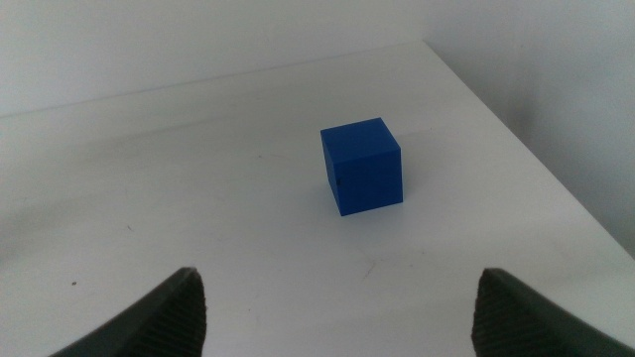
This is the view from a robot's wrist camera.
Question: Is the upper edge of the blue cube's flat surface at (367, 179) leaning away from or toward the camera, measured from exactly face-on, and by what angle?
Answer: toward by 37°

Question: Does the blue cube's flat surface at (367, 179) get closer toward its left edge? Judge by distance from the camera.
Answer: yes

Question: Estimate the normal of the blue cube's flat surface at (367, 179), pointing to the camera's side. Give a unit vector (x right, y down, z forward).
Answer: [0.15, 0.58, -0.80]

